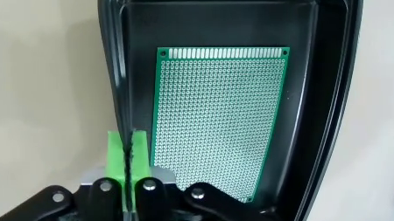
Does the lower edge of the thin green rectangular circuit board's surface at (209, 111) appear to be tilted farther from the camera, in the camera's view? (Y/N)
Y

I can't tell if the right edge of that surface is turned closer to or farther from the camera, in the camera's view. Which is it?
Farther from the camera

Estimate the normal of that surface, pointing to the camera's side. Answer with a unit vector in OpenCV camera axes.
x=0.30, y=0.51, z=-0.81

